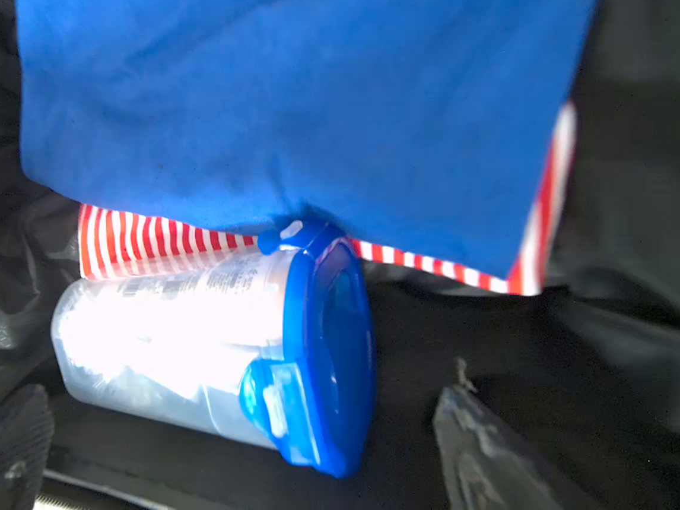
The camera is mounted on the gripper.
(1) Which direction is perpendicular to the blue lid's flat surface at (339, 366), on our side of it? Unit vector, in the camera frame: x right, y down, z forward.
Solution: [0.94, -0.10, -0.32]
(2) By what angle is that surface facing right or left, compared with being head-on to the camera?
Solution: 70 degrees right.
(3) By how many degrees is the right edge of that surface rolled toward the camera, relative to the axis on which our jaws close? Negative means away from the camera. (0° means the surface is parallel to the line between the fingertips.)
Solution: -56
